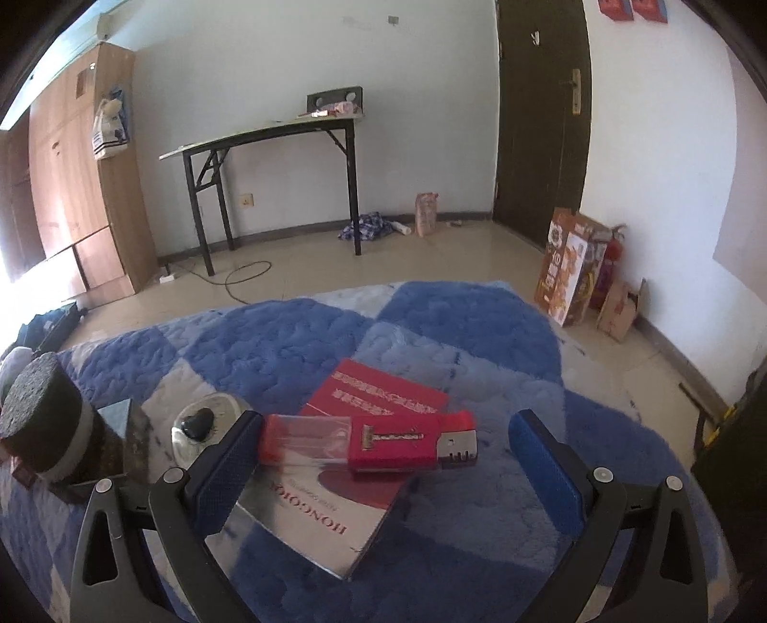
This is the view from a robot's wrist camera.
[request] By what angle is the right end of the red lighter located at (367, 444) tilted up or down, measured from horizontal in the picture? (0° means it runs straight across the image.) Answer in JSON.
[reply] {"direction": "down", "degrees": 1}
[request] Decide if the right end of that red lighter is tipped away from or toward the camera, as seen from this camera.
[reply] Toward.
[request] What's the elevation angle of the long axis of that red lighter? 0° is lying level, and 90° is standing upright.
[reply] 6°.
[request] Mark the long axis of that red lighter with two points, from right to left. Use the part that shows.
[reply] (477, 441) and (259, 436)
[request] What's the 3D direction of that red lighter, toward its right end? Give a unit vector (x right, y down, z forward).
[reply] x=0.98, y=-0.07, z=-0.17
